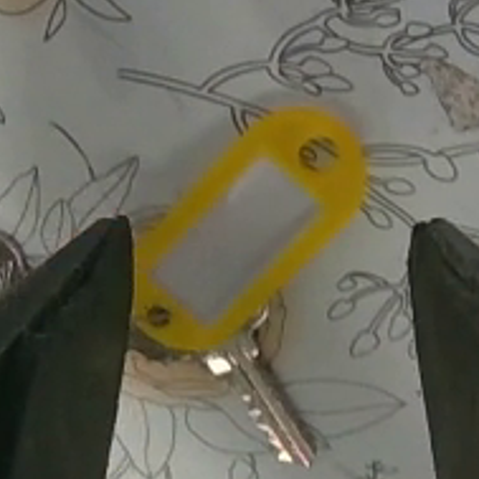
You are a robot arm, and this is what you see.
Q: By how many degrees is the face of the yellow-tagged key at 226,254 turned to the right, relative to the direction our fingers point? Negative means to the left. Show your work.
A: Normal (right, down, forward): (0.00, 0.38, -0.93)
Fingers: (0.03, -0.84, 0.54)
Result: 3
